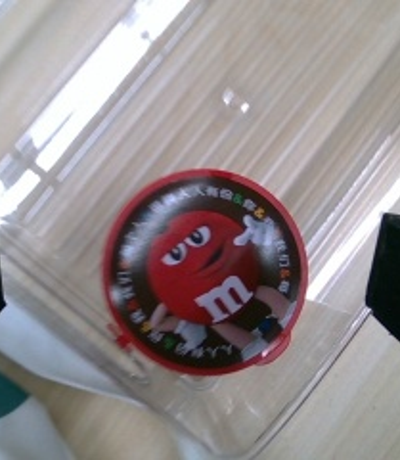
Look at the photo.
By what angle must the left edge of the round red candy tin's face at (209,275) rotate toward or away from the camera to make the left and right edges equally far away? Turn it 5° away from the camera
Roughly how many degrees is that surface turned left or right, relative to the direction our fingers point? 2° left
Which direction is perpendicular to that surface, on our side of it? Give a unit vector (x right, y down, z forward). (0.07, -0.07, -0.99)
